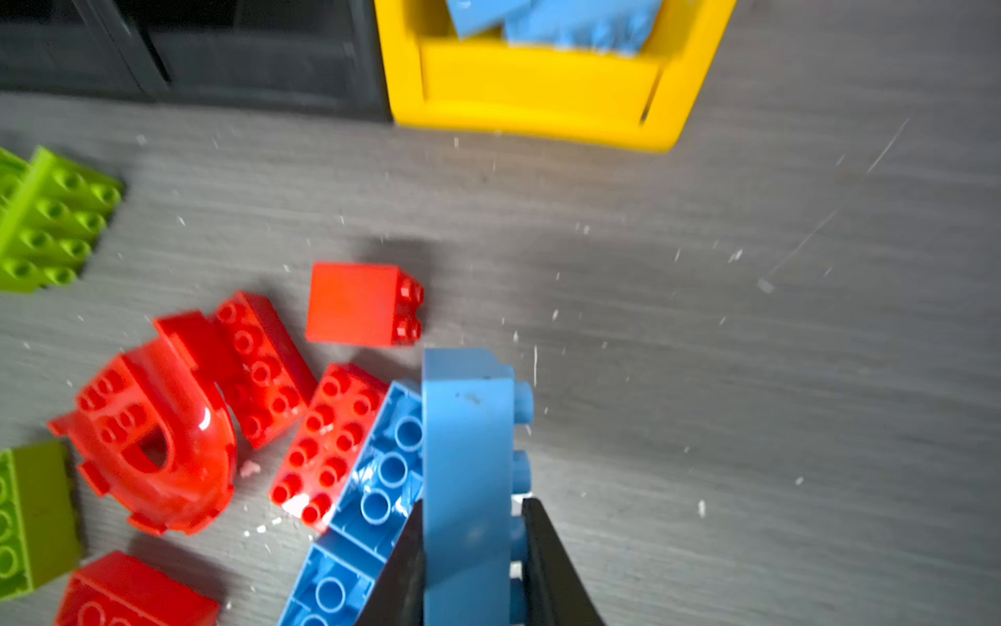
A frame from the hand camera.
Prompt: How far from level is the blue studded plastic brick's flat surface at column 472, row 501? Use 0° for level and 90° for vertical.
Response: 17 degrees

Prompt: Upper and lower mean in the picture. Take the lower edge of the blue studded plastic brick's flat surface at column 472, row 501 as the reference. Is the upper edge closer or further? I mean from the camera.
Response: Closer

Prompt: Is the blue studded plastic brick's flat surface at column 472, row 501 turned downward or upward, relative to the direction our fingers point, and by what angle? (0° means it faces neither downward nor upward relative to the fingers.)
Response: Upward by 21 degrees

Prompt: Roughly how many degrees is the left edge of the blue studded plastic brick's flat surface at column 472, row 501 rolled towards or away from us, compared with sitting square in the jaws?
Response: Towards us by 7 degrees

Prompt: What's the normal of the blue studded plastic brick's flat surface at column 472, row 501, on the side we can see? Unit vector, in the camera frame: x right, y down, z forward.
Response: [0.16, 0.10, -0.98]

